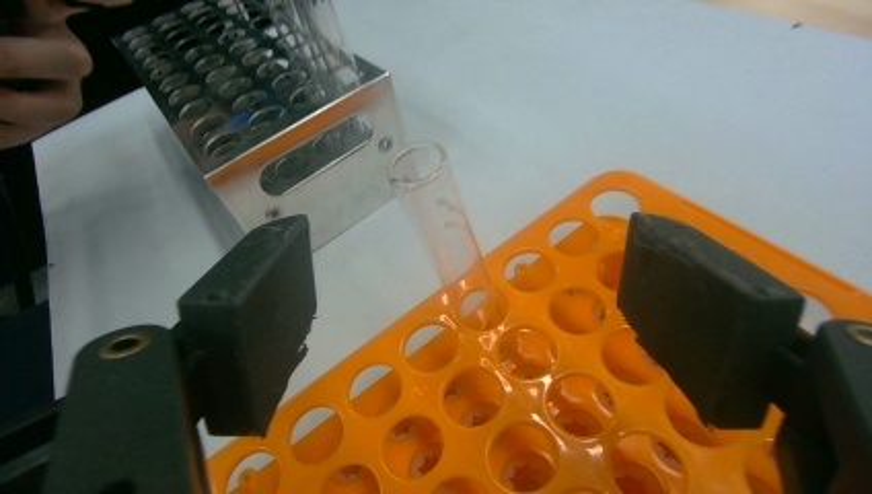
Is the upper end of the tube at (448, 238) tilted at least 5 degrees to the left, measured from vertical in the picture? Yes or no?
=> Yes
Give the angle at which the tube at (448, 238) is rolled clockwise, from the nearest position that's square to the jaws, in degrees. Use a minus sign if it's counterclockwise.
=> -21
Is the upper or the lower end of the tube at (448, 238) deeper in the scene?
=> Lower
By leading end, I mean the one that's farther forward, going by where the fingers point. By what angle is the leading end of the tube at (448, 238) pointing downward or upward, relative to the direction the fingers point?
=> 56 degrees down
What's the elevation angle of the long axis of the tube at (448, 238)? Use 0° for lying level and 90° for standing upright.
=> 83 degrees
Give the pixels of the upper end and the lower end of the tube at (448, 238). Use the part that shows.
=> (406, 147) and (490, 328)
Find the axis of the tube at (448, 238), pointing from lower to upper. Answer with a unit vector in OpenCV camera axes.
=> [-0.30, -0.58, -0.75]
